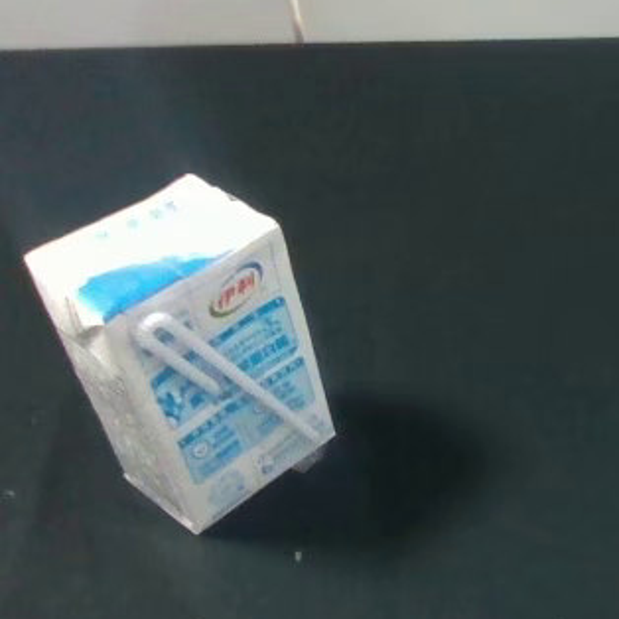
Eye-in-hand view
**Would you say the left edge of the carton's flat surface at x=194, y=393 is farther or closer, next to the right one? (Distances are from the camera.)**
Closer.

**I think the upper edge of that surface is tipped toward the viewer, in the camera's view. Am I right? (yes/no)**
Yes.

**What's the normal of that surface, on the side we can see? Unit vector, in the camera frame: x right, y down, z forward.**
(0.63, 0.47, -0.62)

